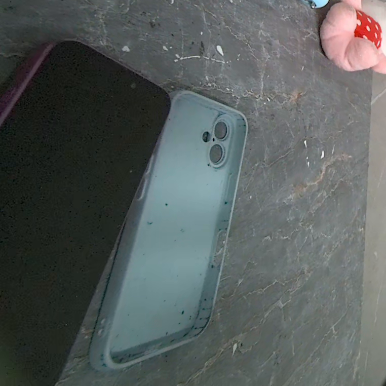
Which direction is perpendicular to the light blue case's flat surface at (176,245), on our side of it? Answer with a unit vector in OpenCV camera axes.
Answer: x=0.76, y=0.01, z=-0.65
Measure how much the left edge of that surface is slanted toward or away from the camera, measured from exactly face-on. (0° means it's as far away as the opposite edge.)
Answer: Toward by 49 degrees.
